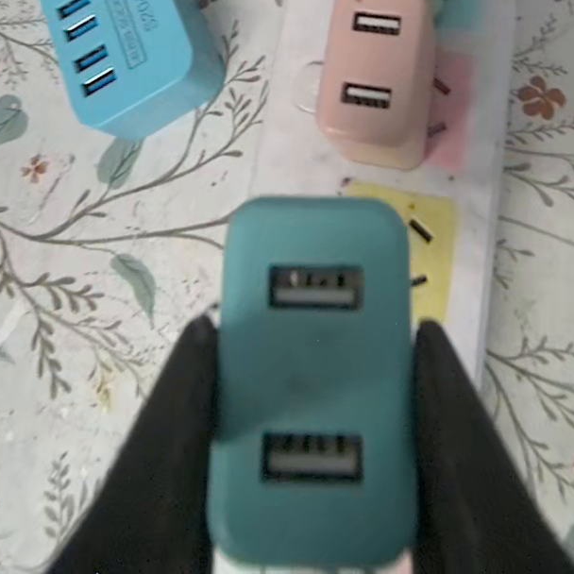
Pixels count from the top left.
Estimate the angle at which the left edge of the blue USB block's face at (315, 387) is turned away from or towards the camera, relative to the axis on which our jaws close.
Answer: 3 deg away from the camera
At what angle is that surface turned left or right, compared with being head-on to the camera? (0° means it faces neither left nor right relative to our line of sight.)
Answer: 3 deg left
